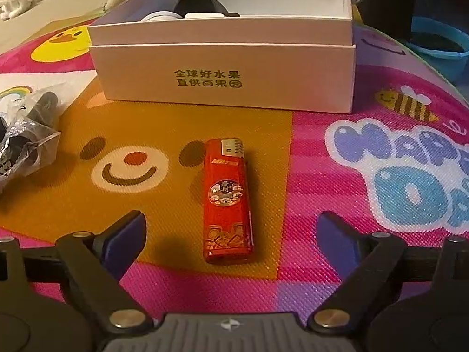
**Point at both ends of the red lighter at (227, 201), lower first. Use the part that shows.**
(228, 263) and (226, 138)

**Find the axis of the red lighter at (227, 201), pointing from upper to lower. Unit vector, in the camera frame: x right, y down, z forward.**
[0.03, 0.72, -0.69]

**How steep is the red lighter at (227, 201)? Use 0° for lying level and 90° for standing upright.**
1°

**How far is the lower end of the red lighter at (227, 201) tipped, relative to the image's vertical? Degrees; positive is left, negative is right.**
-1

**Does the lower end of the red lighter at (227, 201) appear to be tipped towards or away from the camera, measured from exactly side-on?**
towards

